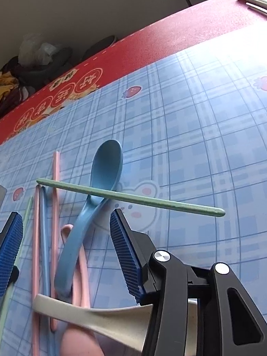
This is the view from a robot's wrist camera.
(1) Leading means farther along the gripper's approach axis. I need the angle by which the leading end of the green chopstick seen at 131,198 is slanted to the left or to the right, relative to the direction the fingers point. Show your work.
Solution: Ends: left 36,180; right 225,213
Axis, right to left (right, down, forward): x=-0.84, y=-0.09, z=0.54
Fingers: x=-0.31, y=-0.31, z=0.90
Result: 39° left
